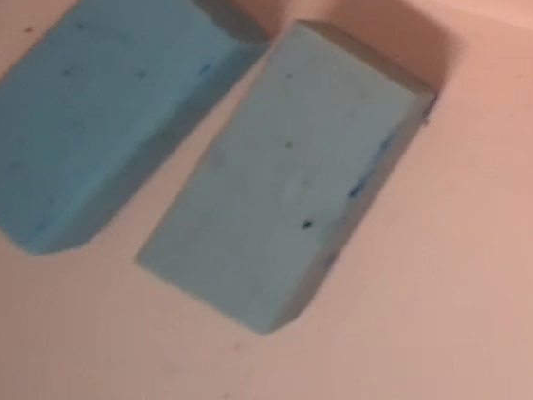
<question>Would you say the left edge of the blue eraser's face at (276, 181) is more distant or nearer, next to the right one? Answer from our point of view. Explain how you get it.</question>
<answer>Normal (right, down, forward): x=-0.56, y=0.13, z=-0.82
Result: More distant.</answer>
